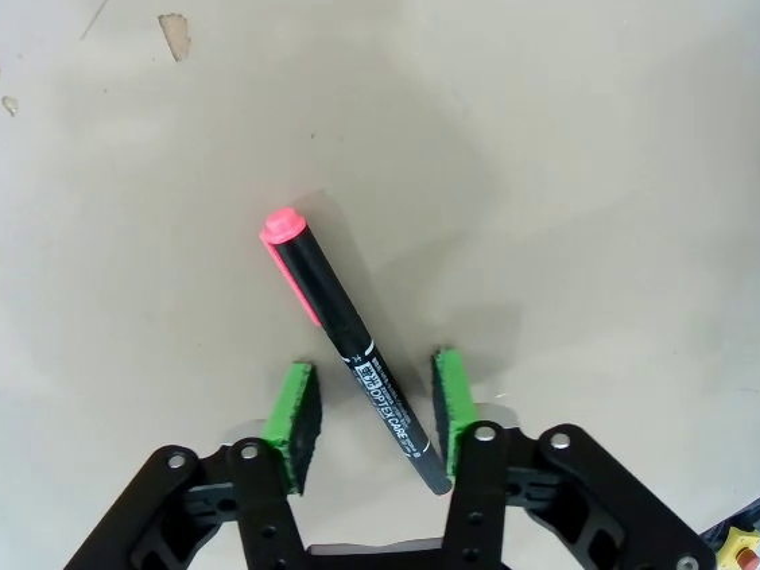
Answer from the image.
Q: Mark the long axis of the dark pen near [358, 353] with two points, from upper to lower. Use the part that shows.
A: [273, 213] and [447, 492]
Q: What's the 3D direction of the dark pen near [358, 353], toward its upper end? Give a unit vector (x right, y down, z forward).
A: [-0.41, -0.77, -0.49]
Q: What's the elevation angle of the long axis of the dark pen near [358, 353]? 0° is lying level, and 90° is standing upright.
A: 1 degree
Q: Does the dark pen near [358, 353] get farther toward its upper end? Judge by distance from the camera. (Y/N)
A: N
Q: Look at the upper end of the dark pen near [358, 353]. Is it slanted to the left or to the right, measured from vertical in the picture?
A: Left
